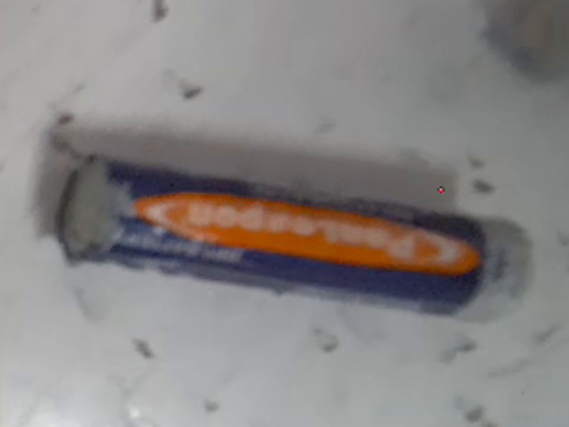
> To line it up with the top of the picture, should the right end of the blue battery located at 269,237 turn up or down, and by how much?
turn it up by 9 degrees
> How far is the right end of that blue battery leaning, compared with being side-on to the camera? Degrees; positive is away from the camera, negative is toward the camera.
29
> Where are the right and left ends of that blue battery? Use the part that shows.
528,278 and 60,204
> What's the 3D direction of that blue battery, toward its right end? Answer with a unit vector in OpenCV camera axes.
[0.86, 0.17, 0.47]
